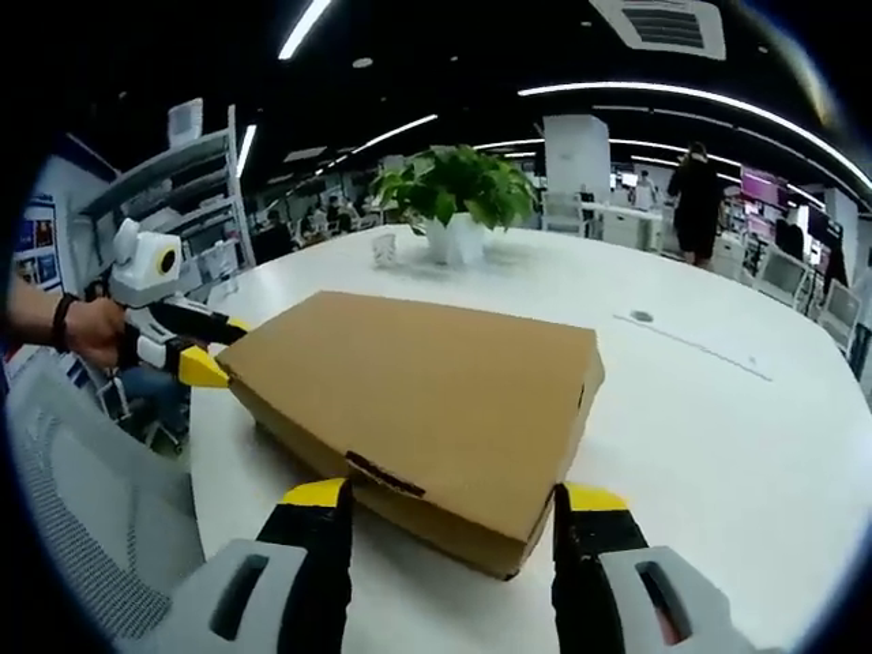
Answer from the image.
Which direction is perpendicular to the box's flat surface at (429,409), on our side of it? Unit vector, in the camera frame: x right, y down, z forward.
x=-0.15, y=-0.87, z=-0.47
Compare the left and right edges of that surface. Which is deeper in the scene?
left
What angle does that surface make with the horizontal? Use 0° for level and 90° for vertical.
3 degrees
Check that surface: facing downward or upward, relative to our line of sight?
up
